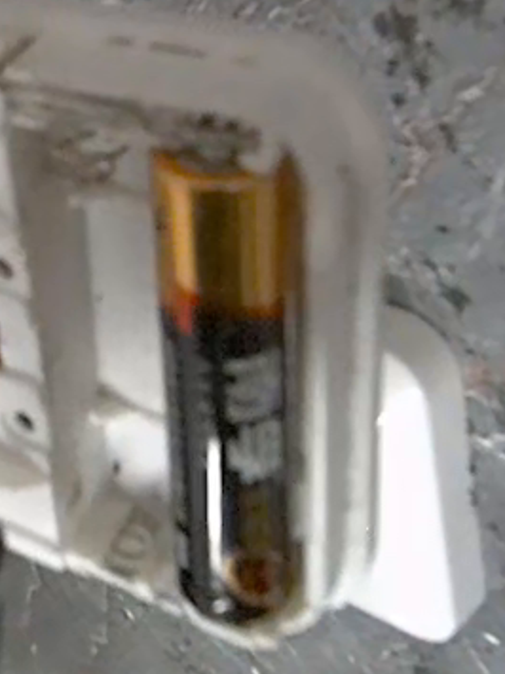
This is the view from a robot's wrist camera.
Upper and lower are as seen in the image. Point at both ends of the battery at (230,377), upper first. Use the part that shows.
(217,145) and (244,621)
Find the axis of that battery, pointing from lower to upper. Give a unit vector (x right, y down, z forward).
[-0.03, -0.81, -0.59]
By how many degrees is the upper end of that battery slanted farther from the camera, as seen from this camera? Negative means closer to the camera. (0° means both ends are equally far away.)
-39
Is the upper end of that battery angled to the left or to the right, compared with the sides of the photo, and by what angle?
Left by 3 degrees
